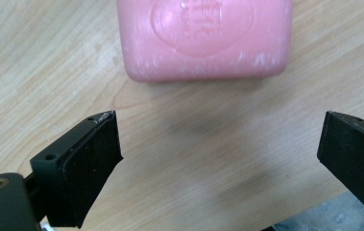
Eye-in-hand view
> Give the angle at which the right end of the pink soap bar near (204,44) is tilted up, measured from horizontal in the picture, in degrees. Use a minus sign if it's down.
3
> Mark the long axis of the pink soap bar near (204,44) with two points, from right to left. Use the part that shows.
(290,39) and (122,48)
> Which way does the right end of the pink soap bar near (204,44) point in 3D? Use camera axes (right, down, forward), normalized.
x=0.99, y=-0.03, z=-0.15
